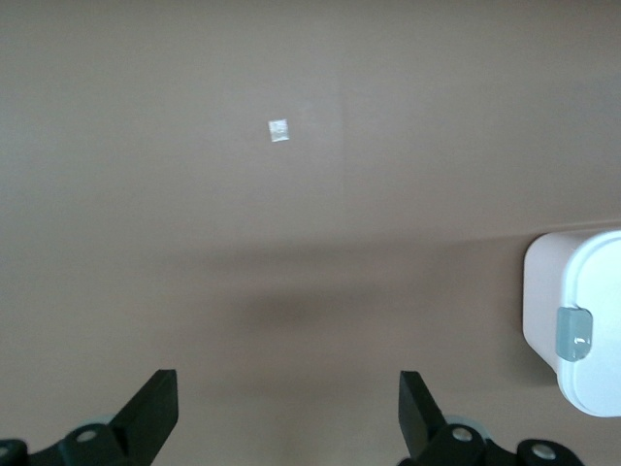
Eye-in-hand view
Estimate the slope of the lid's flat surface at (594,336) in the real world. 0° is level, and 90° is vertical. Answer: 1 degree
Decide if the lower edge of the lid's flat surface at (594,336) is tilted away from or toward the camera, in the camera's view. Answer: Away
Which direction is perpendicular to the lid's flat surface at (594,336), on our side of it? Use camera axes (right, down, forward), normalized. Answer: x=0.00, y=0.16, z=-0.99
